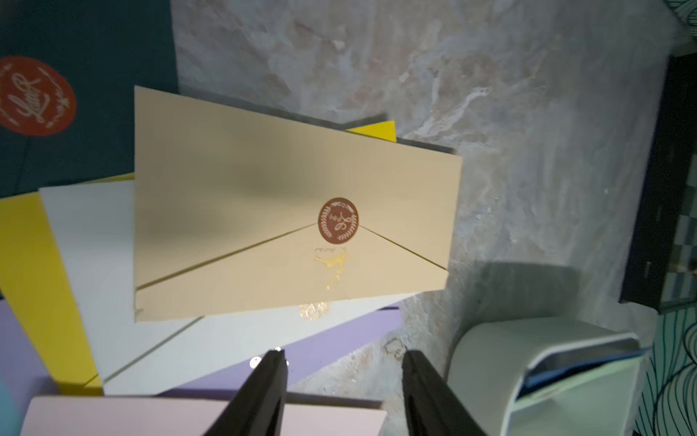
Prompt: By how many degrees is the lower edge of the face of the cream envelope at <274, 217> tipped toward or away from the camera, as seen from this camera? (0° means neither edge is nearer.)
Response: 7° away from the camera

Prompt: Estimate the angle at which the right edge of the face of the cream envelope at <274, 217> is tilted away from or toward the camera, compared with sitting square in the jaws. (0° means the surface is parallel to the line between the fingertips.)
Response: 23° away from the camera

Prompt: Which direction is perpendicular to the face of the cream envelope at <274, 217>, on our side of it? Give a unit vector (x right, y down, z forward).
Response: x=0.41, y=0.12, z=-0.90

